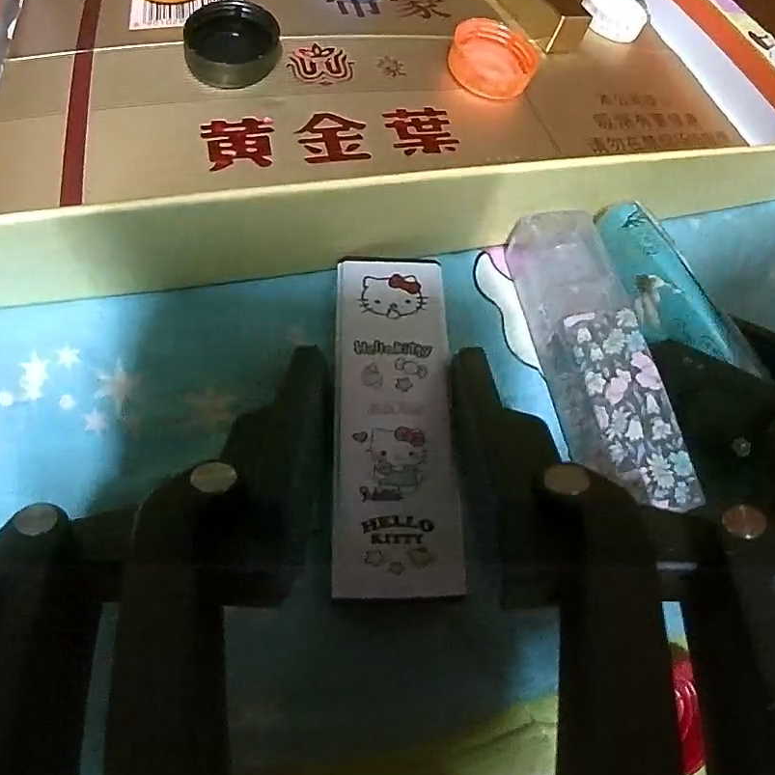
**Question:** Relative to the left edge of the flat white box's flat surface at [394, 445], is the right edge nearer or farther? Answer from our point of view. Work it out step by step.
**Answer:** Normal (right, down, forward): [0.15, -0.35, -0.92]
Result: Farther

